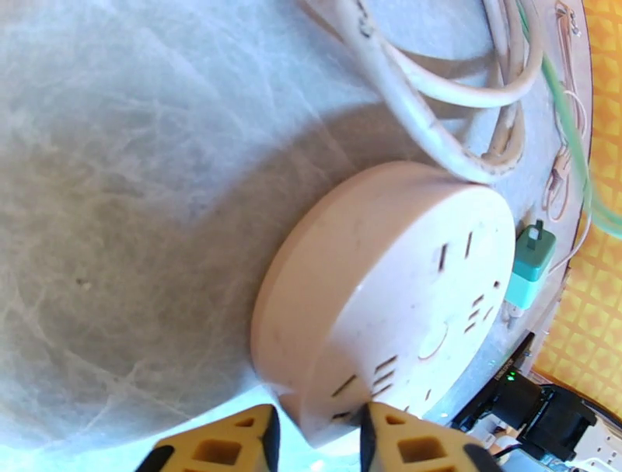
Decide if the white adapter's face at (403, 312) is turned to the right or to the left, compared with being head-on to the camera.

to the right

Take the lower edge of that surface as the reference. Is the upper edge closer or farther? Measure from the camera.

closer

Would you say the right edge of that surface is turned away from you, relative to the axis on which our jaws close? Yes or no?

yes

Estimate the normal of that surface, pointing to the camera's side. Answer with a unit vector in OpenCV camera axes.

x=0.54, y=0.34, z=-0.77

